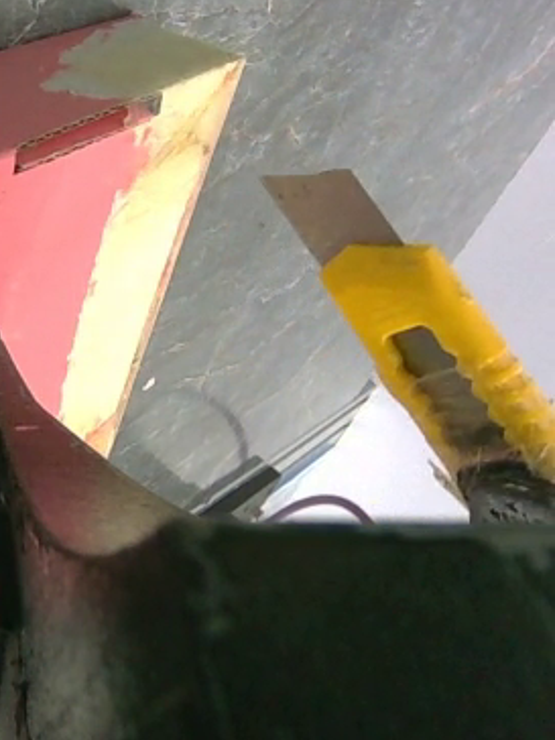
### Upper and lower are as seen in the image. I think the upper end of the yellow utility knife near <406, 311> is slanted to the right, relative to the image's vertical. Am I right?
nope

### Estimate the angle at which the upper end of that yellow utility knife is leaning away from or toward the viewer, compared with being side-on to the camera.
toward the viewer by 5 degrees

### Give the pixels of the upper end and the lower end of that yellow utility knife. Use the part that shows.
<295, 158> and <535, 487>

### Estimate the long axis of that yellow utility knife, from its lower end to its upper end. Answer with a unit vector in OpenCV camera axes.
(-0.51, -0.85, -0.07)

